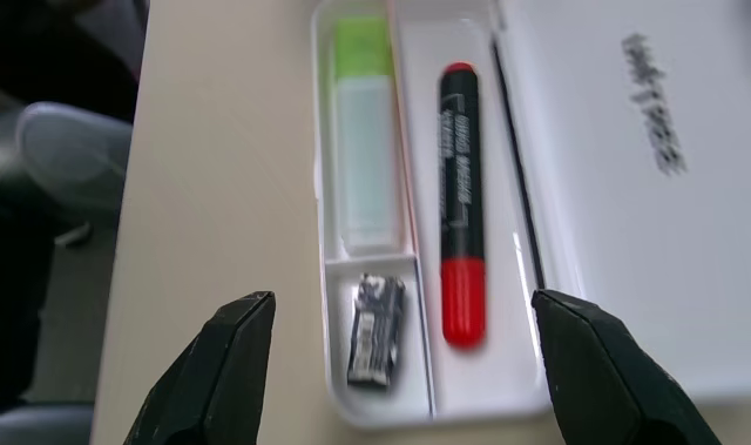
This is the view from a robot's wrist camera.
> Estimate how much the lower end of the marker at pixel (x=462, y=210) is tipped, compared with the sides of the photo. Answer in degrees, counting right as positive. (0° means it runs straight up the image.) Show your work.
Ends: lower (x=462, y=347); upper (x=460, y=62)
Result: 0
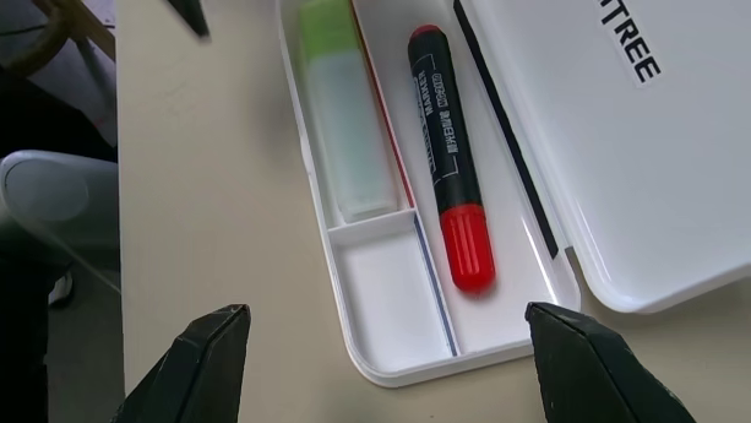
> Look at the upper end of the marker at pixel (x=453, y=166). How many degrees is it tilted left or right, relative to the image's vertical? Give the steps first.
Ends: upper (x=425, y=26); lower (x=477, y=294)
Result: 11 deg left
